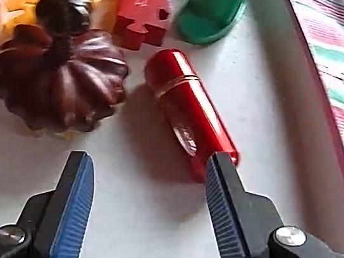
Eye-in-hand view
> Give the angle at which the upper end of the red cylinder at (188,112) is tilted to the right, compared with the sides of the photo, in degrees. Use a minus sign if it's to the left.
-28
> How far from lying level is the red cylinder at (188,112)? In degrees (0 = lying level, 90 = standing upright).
6°
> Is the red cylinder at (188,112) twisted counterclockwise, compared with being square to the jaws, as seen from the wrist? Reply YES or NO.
YES
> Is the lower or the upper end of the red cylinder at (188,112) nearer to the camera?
lower
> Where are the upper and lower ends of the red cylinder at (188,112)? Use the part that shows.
(156,52) and (220,173)
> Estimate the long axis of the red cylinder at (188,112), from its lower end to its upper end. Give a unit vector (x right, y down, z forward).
x=-0.43, y=-0.86, z=0.29
